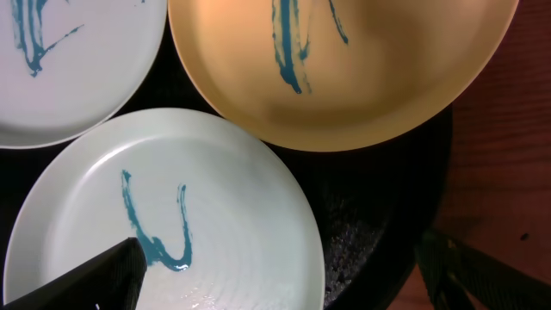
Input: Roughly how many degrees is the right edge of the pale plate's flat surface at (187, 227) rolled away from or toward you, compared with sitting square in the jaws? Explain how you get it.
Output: Normal (right, down, forward): (-0.06, -0.04, -1.00)
Line between the fingertips: (1.00, 0.01, 0.00)
Result: 3° toward
